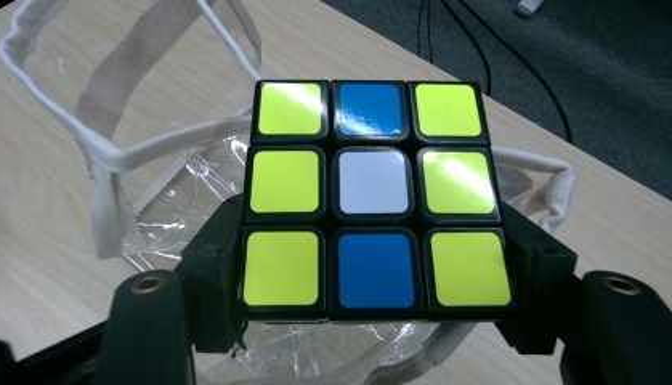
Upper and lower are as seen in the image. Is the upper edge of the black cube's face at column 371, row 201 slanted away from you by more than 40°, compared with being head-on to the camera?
Nope

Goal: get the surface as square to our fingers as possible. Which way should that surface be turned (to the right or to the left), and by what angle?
Turn it right by 1°

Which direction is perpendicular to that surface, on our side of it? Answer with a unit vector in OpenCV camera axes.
[0.00, -0.38, -0.93]

